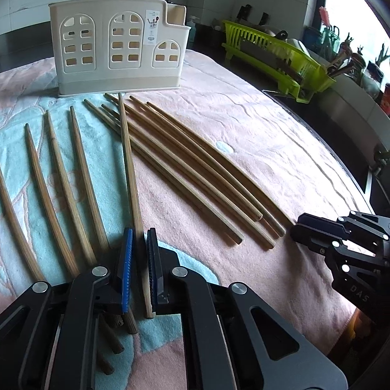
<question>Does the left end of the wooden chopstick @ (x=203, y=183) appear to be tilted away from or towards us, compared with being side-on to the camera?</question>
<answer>away</answer>
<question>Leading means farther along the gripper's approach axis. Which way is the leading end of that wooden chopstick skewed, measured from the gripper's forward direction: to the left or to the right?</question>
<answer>left</answer>
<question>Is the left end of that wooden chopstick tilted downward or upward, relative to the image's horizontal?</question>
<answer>up</answer>
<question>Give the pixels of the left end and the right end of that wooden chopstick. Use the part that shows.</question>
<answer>(x=127, y=124) and (x=273, y=246)</answer>
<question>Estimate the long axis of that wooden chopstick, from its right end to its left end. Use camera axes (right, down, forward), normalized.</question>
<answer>x=-0.75, y=-0.64, z=0.19</answer>
